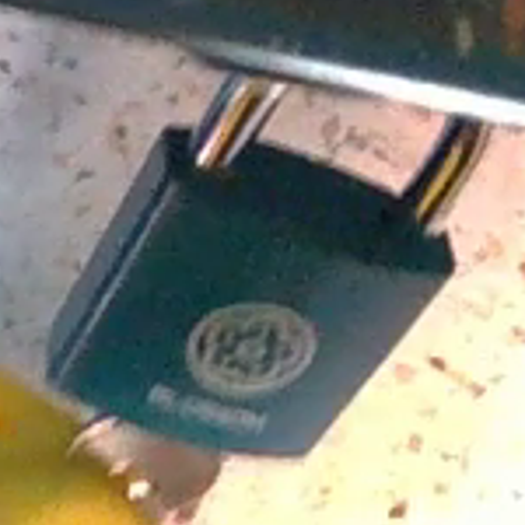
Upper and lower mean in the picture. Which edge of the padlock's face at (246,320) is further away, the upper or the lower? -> the lower edge
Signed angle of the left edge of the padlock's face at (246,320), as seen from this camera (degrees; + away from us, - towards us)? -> 1
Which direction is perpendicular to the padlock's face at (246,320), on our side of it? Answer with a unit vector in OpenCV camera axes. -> x=0.00, y=0.56, z=-0.83
